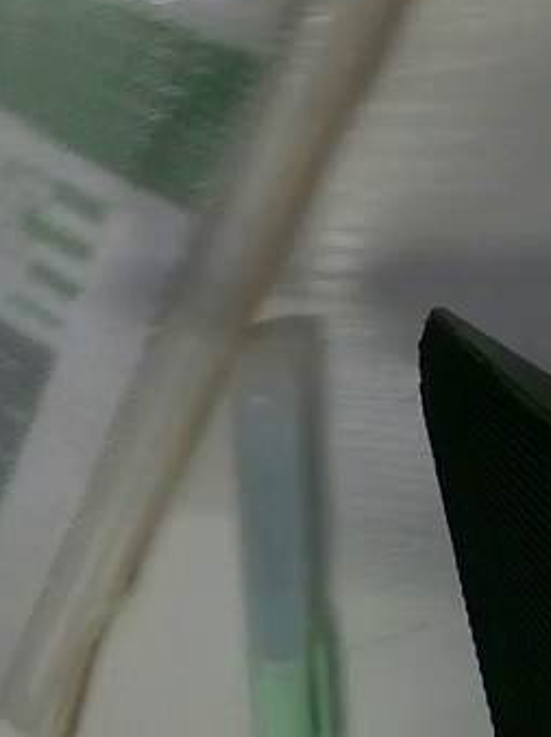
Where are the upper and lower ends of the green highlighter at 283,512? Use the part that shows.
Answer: 274,317 and 293,736
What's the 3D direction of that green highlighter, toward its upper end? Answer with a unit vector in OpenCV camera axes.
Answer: x=-0.04, y=-0.94, z=-0.34
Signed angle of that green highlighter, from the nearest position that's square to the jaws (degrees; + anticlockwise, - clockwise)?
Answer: 5
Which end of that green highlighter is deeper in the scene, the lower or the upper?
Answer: Lower.
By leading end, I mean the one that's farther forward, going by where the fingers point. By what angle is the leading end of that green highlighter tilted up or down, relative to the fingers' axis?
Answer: 49 degrees up.
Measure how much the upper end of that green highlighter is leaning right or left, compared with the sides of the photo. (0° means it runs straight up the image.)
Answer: 3 degrees left.
